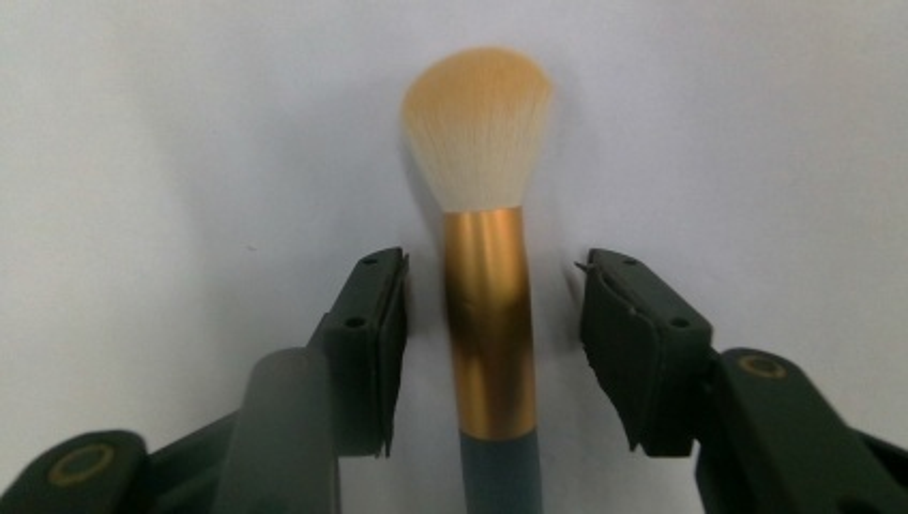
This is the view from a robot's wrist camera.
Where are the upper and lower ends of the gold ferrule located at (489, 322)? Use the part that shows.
(481, 211) and (498, 440)
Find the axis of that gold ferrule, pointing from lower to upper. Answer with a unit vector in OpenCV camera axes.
[-0.09, -0.98, -0.16]
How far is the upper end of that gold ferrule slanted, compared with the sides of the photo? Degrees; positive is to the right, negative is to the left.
-4
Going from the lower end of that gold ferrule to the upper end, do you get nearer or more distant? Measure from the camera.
nearer
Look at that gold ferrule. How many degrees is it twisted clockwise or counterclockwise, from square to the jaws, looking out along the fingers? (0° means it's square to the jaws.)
counterclockwise by 5°
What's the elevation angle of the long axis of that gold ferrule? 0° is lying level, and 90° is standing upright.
4°
